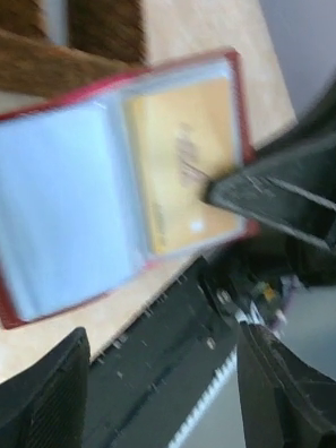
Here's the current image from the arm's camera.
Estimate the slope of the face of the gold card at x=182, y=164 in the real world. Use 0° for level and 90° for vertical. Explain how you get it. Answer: Normal (right, down, forward): [0.44, 0.33, -0.84]
Up: [0.74, -0.14, -0.65]
Result: 34°
